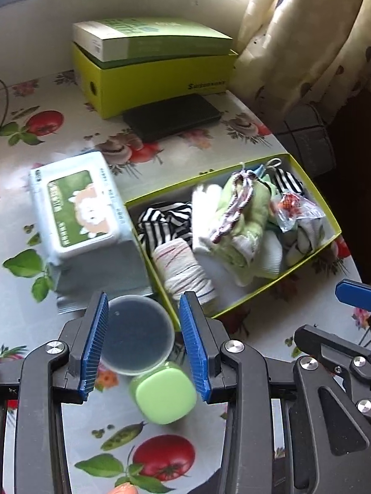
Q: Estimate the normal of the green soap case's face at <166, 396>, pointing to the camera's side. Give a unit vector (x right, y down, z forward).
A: x=0.21, y=-0.38, z=-0.90
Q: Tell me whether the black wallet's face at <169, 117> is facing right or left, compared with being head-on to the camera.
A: Right.
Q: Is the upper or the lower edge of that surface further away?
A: Upper.
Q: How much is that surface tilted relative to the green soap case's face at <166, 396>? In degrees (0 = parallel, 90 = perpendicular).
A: 2°.
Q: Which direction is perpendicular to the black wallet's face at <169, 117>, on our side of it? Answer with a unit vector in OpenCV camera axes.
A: x=0.22, y=-0.36, z=-0.91
